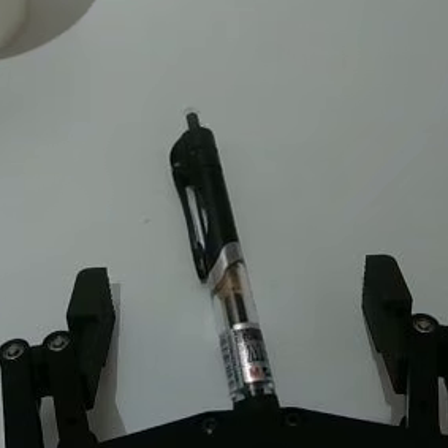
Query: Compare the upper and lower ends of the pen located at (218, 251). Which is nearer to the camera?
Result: Lower
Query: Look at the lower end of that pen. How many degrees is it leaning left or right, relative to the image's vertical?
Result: 16° right
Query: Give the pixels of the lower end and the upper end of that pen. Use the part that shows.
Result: (261, 400) and (179, 115)
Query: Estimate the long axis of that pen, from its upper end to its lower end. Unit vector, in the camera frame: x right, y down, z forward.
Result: [0.26, 0.85, -0.46]
